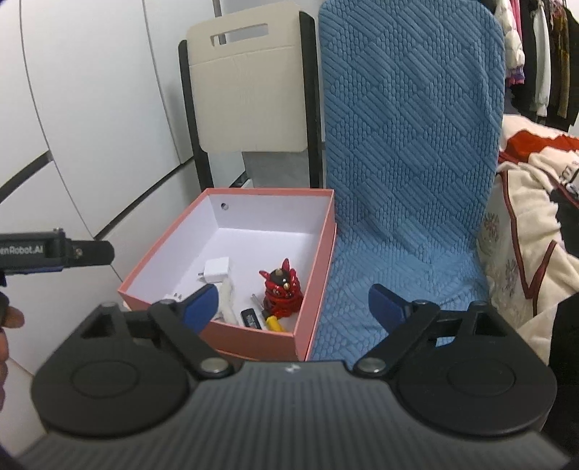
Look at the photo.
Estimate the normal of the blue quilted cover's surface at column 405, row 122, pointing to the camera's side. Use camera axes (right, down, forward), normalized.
[-0.32, 0.54, -0.78]
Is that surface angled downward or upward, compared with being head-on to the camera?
down
